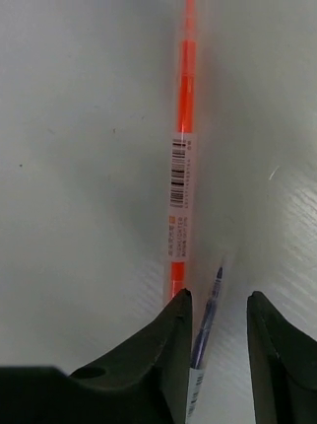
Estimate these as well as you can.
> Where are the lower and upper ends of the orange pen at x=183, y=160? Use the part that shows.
x=176, y=301 and x=191, y=0
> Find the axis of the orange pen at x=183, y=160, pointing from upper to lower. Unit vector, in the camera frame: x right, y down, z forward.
[-0.04, 0.97, 0.24]
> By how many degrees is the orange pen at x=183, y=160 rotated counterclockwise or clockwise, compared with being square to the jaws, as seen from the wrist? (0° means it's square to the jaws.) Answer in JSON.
{"direction": "clockwise", "degrees": 6}
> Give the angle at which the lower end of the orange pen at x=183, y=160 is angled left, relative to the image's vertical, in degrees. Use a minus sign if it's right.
3
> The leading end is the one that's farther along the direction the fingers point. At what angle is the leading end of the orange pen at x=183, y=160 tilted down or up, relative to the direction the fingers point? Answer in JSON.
{"direction": "up", "degrees": 58}
